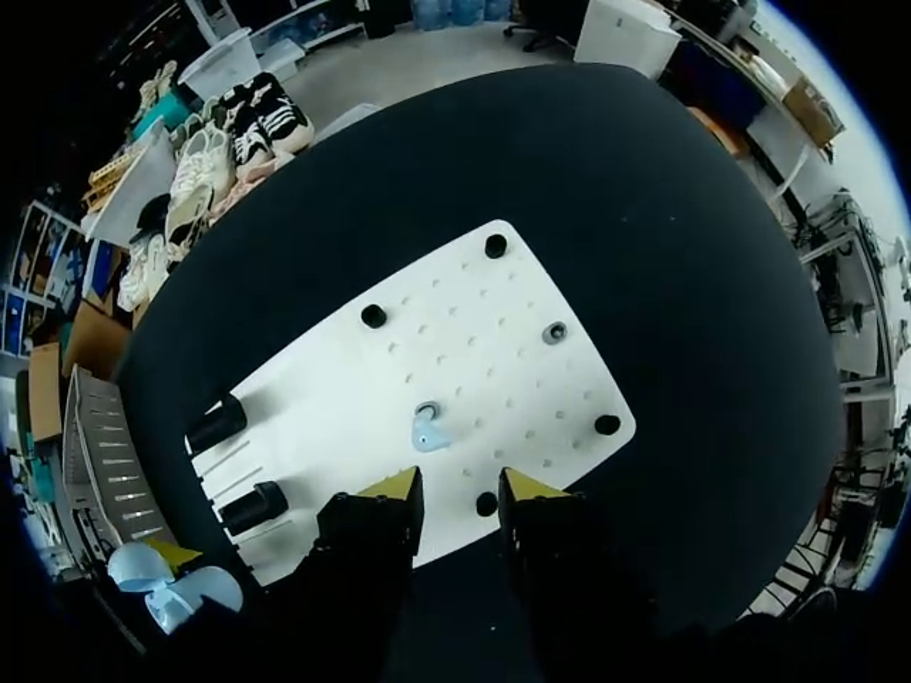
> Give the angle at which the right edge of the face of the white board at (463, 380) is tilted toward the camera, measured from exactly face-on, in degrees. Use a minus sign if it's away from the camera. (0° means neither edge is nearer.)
1
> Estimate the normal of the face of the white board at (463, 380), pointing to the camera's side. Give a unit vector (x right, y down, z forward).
[-0.04, -0.18, -0.98]
